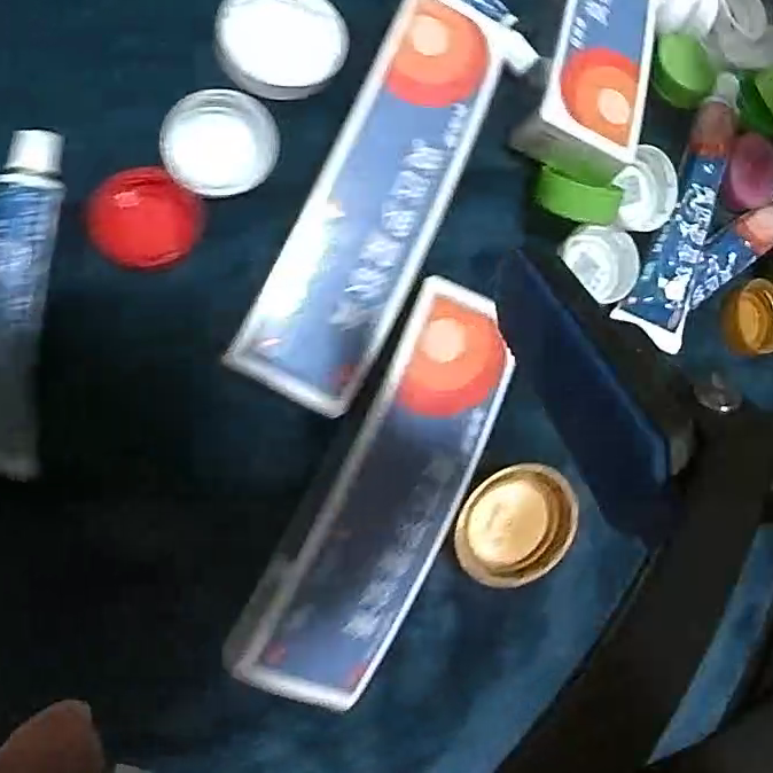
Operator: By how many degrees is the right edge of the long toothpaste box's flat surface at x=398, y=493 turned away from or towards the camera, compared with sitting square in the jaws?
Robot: Away from the camera by 5 degrees
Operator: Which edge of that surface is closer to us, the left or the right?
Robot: The left edge
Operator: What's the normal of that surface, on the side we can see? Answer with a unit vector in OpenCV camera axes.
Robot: [0.33, -0.02, -0.94]
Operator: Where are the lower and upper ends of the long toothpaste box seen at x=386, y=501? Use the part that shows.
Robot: x=265, y=694 and x=484, y=293
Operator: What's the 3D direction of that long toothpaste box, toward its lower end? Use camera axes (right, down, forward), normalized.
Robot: [-0.42, 0.90, -0.16]
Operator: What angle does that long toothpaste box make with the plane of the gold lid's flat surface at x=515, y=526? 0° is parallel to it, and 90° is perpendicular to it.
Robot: 2 degrees
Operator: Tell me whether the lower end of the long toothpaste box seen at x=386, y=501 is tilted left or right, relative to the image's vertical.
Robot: Left
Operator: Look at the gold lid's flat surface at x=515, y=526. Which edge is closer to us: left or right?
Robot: The left edge
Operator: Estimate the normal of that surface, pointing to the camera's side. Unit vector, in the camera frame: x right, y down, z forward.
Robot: [0.28, -0.01, -0.96]
